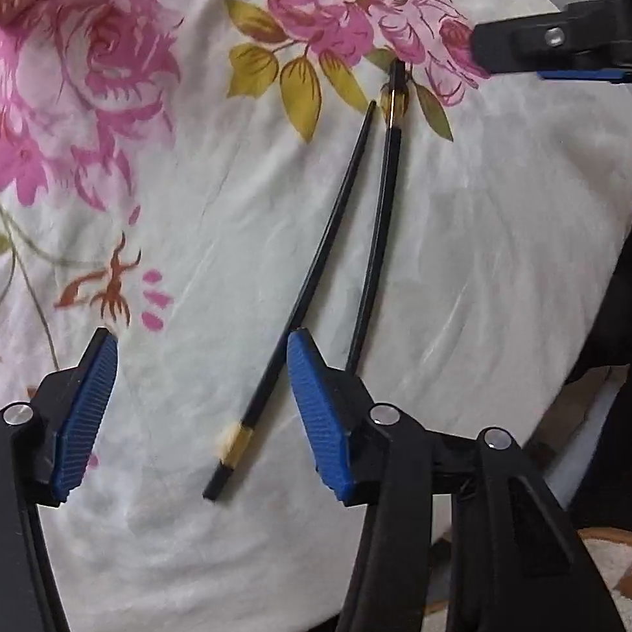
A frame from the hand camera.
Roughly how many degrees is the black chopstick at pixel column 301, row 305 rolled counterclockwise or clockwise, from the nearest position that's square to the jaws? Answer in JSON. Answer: {"direction": "CW", "degrees": 25}
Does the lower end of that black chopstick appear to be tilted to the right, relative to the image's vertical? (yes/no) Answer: no
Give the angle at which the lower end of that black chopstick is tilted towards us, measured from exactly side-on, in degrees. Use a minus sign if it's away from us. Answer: 4
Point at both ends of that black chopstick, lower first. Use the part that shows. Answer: column 207, row 499 and column 374, row 101
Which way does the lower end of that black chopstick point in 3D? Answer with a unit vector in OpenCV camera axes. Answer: [-0.38, 0.92, -0.04]
